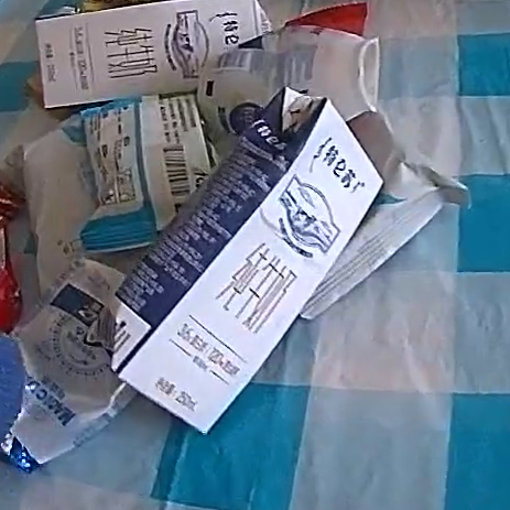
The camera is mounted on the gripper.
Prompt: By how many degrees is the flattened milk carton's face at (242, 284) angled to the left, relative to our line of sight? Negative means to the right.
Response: -39

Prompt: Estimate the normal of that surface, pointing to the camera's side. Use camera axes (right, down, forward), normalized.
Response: x=0.61, y=0.29, z=-0.73

